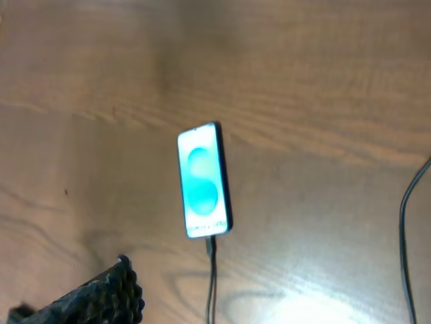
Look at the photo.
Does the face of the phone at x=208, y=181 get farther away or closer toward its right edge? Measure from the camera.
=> closer
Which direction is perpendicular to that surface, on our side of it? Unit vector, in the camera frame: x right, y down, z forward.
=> (-0.59, -0.12, -0.80)
